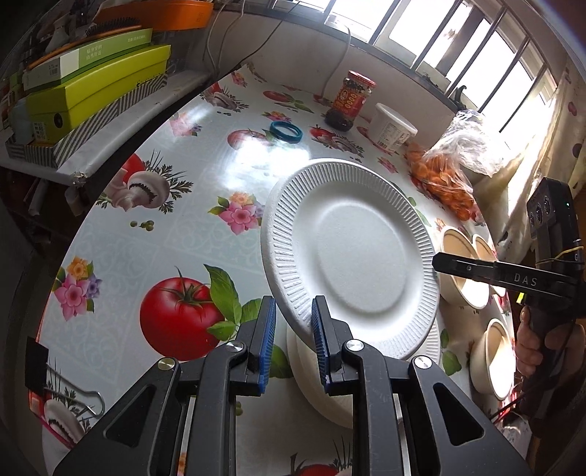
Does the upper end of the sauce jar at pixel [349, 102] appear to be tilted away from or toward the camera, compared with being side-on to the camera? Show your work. Ends: upper [362, 75]; lower [336, 129]
Axis, lower to upper (right, down, forward): [0.30, -0.57, -0.76]
Result: toward the camera
